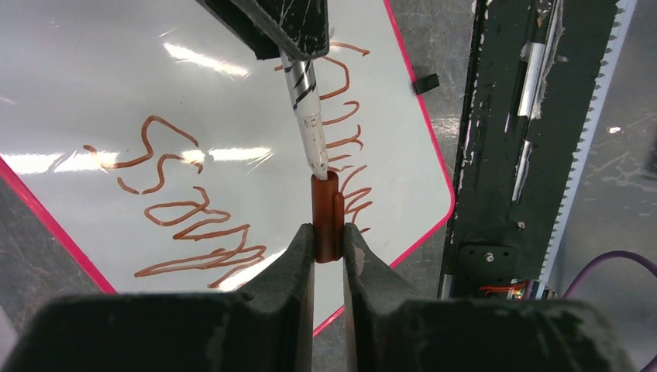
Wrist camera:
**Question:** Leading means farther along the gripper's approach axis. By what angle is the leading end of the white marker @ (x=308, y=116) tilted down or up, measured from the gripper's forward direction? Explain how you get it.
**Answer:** Ends: upper (x=295, y=47); lower (x=321, y=180)
Axis, lower to upper (right, down, forward): x=-0.15, y=-0.82, z=-0.55
Fingers: x=0.00, y=-0.77, z=0.64
Result: 73° up.

